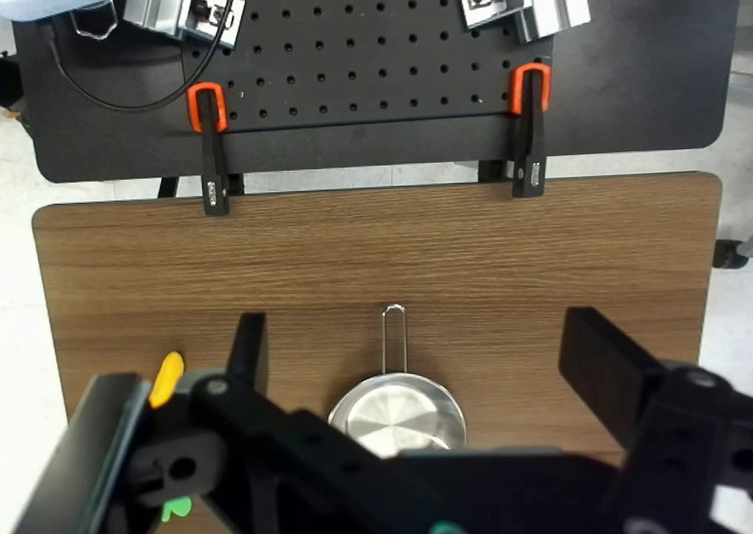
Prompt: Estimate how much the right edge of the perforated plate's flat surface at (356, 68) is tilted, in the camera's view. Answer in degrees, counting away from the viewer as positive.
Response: 1

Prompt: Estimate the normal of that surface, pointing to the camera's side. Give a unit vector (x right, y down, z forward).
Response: [0.06, 0.26, -0.96]

